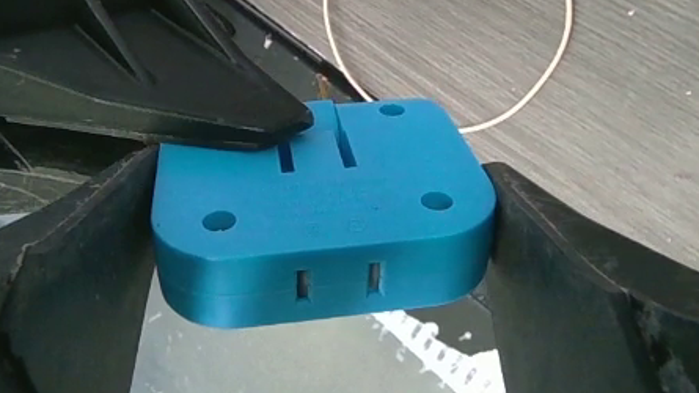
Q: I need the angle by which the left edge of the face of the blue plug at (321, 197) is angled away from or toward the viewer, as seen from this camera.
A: 1° toward.
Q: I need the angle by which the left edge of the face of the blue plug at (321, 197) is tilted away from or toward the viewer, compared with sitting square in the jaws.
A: 1° toward.
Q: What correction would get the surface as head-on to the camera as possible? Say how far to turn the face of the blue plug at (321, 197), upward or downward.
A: Turn it 52° down.
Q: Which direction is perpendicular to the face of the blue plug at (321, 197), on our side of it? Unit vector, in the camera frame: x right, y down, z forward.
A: x=0.03, y=-0.79, z=-0.61
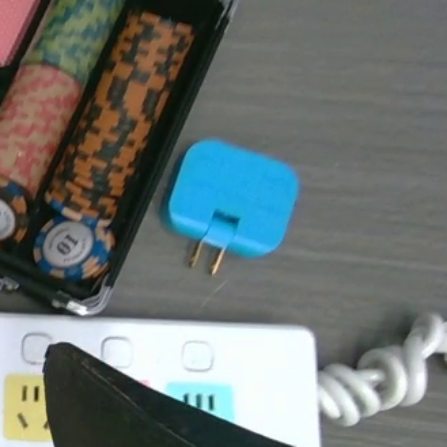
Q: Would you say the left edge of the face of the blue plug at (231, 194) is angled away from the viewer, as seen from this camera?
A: No.
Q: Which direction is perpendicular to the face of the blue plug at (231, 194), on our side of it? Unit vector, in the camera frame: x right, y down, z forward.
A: x=0.41, y=-0.23, z=-0.88
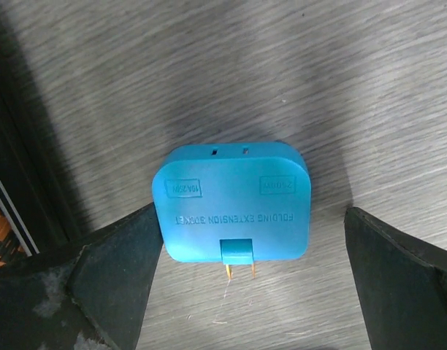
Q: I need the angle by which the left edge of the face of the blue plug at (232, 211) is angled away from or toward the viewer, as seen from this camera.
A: 6° away.
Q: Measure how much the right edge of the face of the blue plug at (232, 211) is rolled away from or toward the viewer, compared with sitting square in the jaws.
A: 0°.
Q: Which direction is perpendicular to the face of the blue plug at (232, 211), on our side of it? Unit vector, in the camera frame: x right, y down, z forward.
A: x=-0.11, y=0.40, z=-0.91
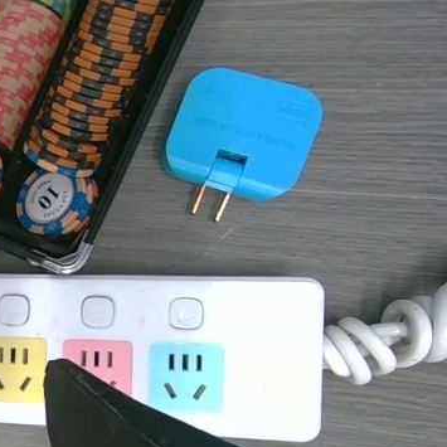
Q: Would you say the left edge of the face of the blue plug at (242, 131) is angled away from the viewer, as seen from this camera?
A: No.
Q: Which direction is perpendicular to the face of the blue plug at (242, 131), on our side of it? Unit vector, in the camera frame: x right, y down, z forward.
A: x=0.29, y=-0.12, z=-0.95
